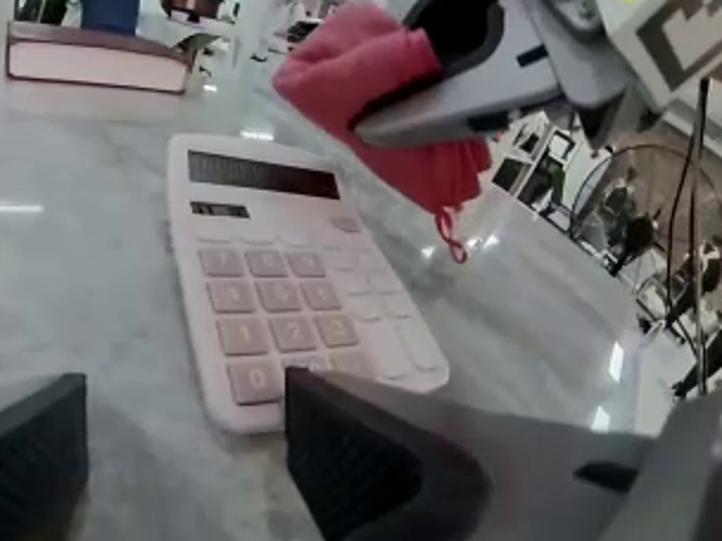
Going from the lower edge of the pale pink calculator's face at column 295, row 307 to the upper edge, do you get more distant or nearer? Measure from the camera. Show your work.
Normal (right, down, forward): [0.53, -0.63, -0.57]
Result: more distant
